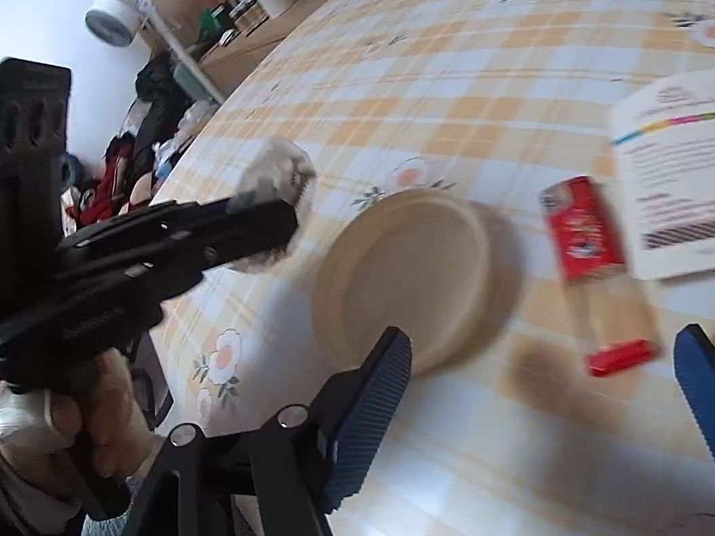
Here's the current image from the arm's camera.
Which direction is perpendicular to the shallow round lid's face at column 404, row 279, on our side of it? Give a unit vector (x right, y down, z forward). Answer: [-0.62, -0.45, -0.65]
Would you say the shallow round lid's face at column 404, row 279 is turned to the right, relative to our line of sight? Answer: no
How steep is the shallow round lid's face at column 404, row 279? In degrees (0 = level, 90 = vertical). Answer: 2 degrees
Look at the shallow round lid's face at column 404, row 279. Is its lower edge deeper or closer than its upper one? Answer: closer
